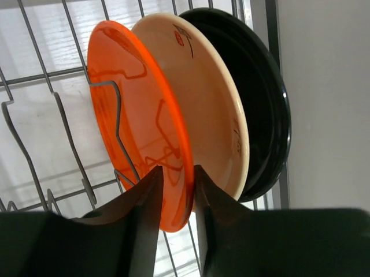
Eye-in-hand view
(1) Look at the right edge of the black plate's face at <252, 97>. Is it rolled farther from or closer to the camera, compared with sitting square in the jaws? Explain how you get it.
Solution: Normal (right, down, forward): x=-0.71, y=0.30, z=-0.64
Line between the fingertips: x=1.00, y=-0.01, z=-0.01
Result: closer to the camera
